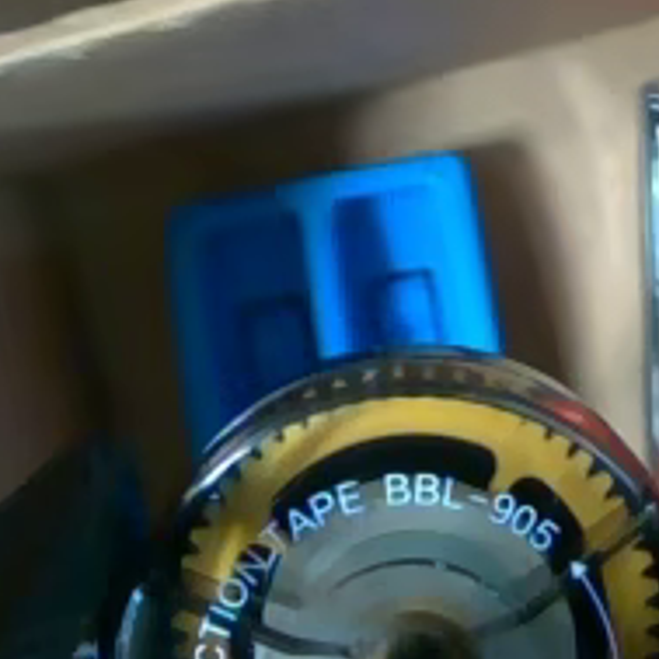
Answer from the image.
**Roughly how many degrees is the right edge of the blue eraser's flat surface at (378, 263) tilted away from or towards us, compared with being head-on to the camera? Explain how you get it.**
Normal (right, down, forward): [-0.19, 0.13, -0.97]
Result: 9° towards us

